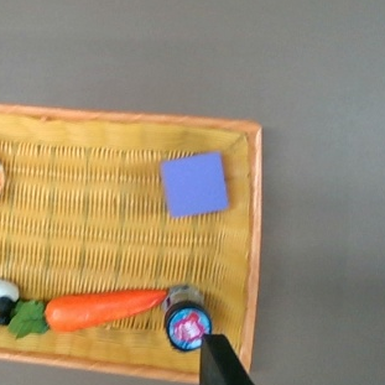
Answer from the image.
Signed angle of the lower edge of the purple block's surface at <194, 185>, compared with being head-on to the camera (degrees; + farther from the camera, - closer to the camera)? 0
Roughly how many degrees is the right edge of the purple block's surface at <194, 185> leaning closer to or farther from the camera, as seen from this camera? Farther by 5°.
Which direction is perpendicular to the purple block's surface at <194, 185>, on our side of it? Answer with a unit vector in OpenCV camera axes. x=0.09, y=0.02, z=-1.00
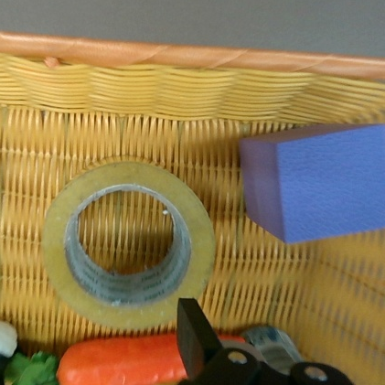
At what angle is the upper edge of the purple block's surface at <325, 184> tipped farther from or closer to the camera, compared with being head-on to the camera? Closer by 8°.
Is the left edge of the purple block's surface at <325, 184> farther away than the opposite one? No.
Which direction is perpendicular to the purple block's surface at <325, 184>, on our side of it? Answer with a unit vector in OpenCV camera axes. x=0.19, y=0.14, z=-0.97
